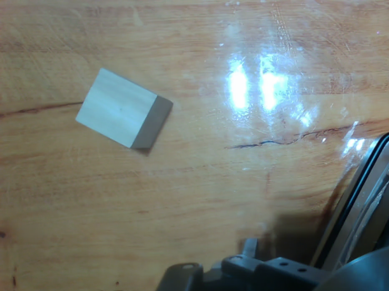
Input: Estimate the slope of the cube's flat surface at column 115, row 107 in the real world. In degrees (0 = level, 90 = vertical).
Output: 1°
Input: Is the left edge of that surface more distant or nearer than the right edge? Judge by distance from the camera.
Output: more distant
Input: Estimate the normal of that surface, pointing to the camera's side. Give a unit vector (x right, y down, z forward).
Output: x=-0.21, y=0.03, z=-0.98
